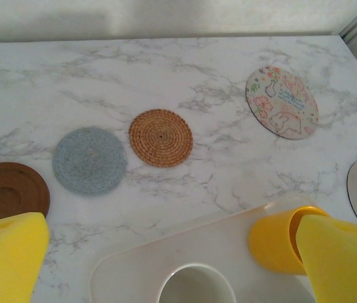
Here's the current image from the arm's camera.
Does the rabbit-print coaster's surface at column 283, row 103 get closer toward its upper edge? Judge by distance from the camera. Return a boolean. false
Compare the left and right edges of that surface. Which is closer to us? left
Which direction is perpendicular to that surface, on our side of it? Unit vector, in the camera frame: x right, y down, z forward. x=0.28, y=-0.41, z=-0.87
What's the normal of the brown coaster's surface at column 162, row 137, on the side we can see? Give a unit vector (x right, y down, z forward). x=0.28, y=-0.40, z=-0.88
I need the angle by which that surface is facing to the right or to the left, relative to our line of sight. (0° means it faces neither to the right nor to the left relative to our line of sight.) 14° right
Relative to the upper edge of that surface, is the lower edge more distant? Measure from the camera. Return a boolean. false
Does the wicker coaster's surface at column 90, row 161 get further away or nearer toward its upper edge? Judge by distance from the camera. further away
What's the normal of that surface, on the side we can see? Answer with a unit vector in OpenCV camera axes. x=0.28, y=-0.40, z=-0.87
